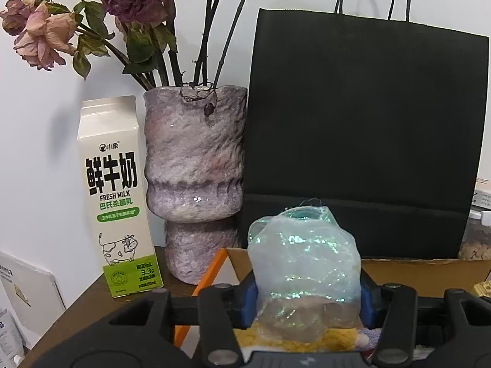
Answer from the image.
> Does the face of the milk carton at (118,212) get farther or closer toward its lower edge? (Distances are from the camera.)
Farther.
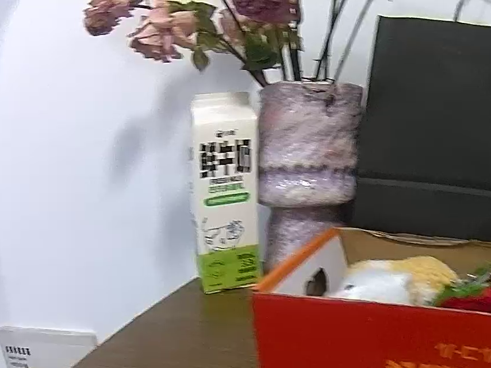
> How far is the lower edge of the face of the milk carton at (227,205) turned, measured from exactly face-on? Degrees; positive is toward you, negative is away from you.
-5
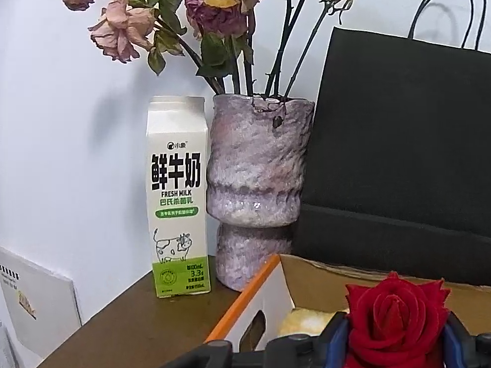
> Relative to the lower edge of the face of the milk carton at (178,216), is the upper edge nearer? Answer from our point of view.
Yes.
